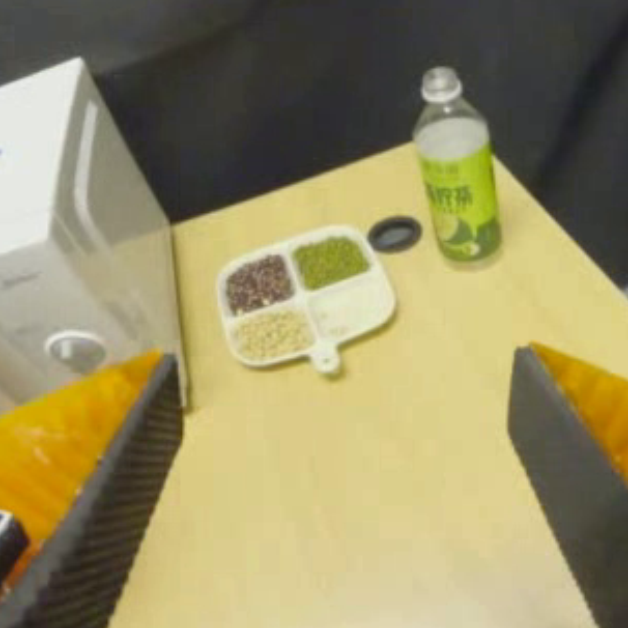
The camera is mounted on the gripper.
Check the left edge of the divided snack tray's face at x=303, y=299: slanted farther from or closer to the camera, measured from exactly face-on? farther
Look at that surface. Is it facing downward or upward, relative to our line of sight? up
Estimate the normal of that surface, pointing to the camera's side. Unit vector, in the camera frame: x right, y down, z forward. (-0.28, -0.58, -0.76)
